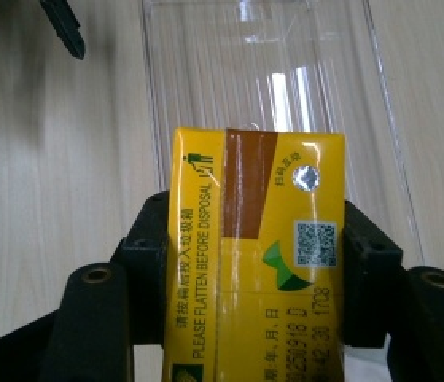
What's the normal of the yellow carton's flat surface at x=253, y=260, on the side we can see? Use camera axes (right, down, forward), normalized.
(0.02, -0.11, -0.99)
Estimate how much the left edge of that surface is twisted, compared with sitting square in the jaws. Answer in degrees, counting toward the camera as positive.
-1
